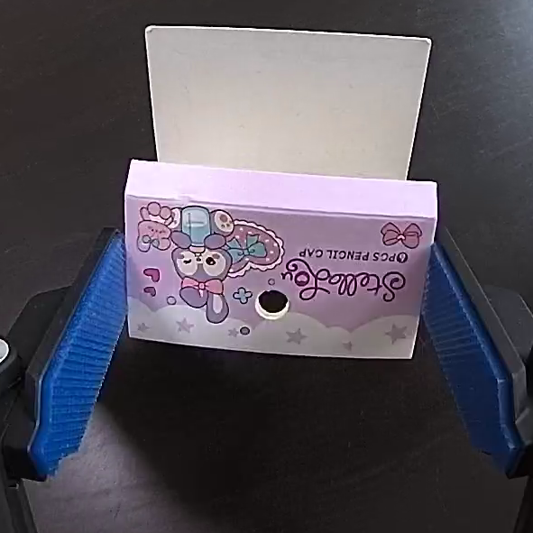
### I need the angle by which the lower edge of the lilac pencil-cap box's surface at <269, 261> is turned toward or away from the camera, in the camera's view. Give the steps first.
Normal (right, down, forward): (-0.05, 0.43, -0.90)
Result: 25 degrees away

